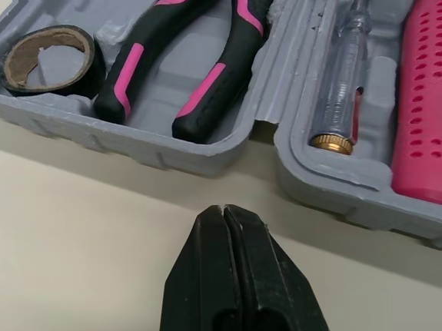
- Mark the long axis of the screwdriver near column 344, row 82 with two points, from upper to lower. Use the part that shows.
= column 361, row 0 and column 330, row 152
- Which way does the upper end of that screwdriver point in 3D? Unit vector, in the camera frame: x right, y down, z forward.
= [0.31, -0.81, 0.49]
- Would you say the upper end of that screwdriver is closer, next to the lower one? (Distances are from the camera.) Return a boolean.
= False
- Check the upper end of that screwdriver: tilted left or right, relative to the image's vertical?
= Right
